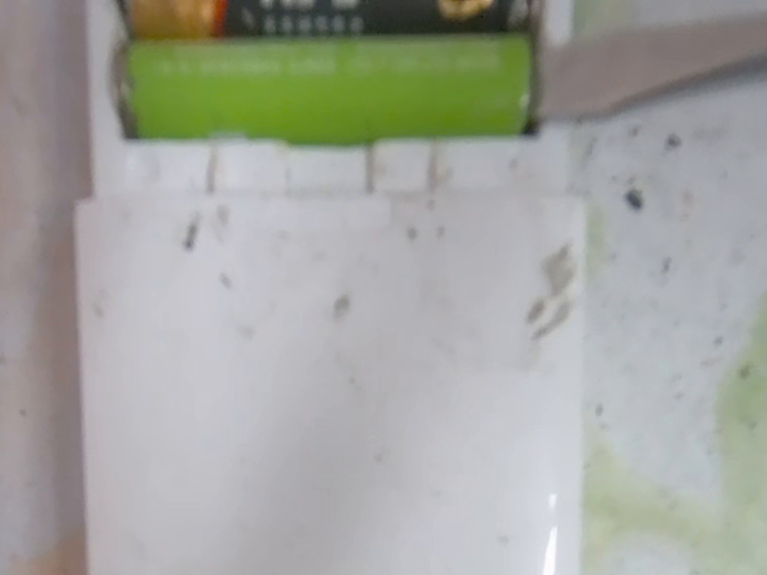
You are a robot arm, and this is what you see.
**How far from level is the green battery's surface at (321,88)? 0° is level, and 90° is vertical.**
2 degrees

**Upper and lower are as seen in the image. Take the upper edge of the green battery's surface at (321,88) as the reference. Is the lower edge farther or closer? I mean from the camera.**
closer

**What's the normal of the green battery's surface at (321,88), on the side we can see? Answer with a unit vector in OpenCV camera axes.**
(0.06, -0.24, -0.97)

